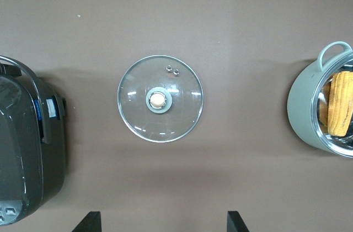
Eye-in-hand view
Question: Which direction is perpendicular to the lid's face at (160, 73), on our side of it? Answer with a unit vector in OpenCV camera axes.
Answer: (-0.04, 0.09, -0.99)

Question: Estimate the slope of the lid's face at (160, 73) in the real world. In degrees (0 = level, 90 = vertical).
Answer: 0 degrees

